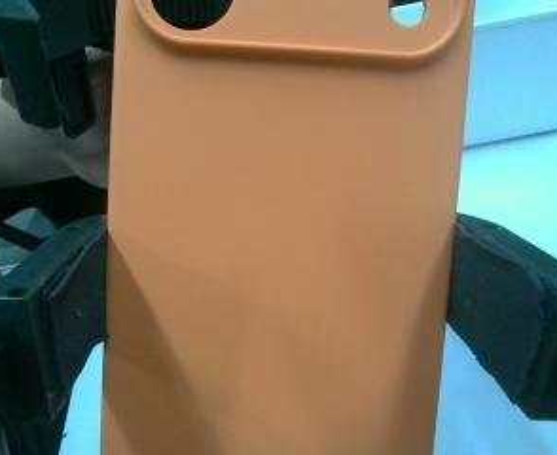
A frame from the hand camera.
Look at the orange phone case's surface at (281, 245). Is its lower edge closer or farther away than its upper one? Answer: Farther away.
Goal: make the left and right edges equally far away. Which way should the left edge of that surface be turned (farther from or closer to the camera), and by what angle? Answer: Turn it farther from the camera by 4 deg.
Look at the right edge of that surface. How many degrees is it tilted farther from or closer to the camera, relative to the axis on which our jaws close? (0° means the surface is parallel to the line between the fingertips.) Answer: Closer by 2 deg.
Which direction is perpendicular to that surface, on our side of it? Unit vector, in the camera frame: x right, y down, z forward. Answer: (0.06, 0.11, -0.99)
